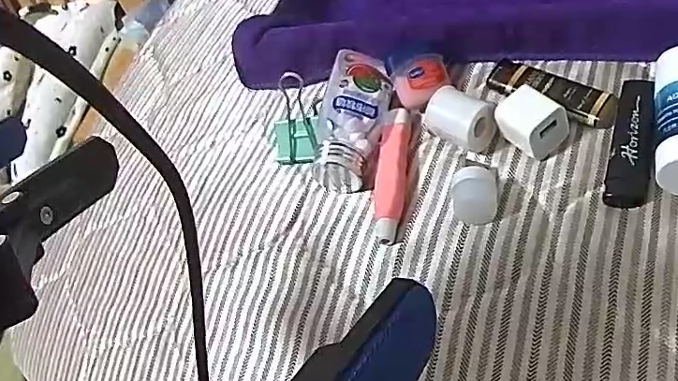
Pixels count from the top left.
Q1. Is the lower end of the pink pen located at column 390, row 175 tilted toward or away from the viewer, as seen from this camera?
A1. toward

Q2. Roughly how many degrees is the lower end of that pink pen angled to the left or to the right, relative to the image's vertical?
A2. left by 6 deg

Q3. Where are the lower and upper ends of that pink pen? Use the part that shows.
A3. column 384, row 244 and column 398, row 107

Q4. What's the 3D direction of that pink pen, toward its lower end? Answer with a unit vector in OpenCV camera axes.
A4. (-0.15, 0.85, -0.51)

